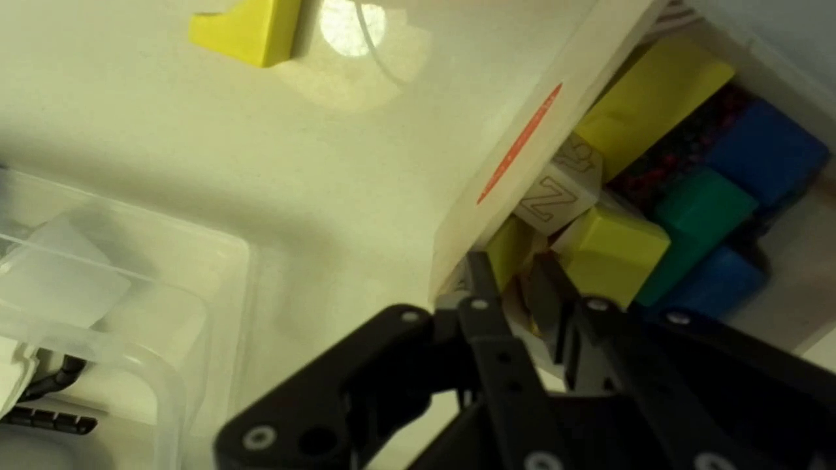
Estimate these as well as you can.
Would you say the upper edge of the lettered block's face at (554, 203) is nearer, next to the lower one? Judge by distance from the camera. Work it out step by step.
Normal (right, down, forward): [-0.28, 0.57, -0.78]
Result: yes

